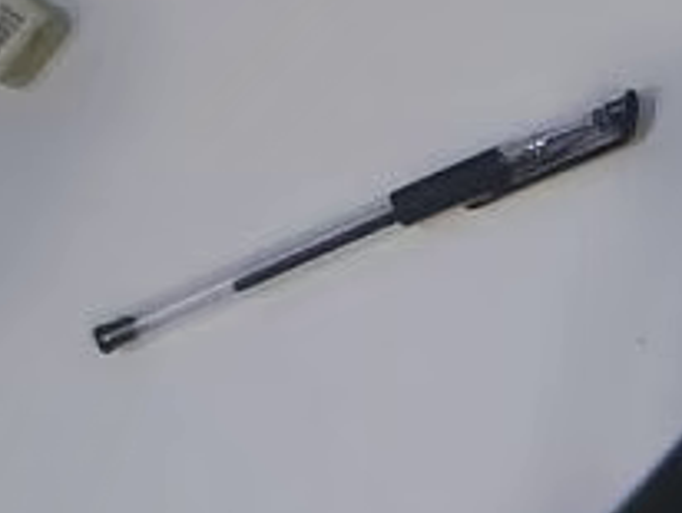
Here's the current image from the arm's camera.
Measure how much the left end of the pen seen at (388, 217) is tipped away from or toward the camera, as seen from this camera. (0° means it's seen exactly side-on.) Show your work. Ends: left (94, 338); right (646, 111)
Axis, right to left (right, down, forward): [-0.83, 0.35, 0.43]
Result: Away by 24°
